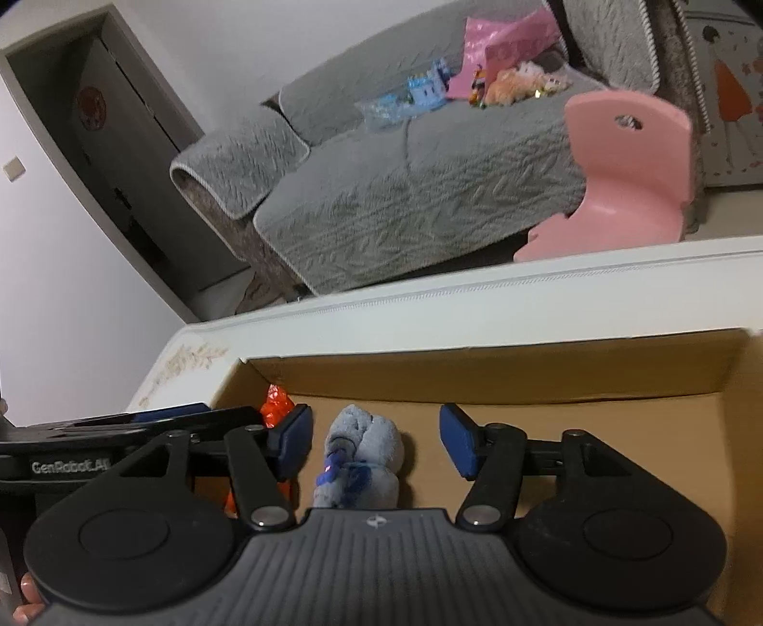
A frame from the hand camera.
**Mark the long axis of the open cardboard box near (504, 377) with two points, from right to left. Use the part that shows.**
(749, 356) and (249, 379)

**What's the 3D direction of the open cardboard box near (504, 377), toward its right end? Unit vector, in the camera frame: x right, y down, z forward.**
x=0.83, y=-0.11, z=-0.55

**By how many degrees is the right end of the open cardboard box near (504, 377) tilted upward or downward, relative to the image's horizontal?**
3° up.

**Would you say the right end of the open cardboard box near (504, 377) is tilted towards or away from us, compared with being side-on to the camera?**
Towards.

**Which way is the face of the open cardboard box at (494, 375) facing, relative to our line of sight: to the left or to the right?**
Left.

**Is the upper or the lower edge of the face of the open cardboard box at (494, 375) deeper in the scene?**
Lower.

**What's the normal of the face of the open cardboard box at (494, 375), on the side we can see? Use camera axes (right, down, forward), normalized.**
x=-0.34, y=0.68, z=-0.65

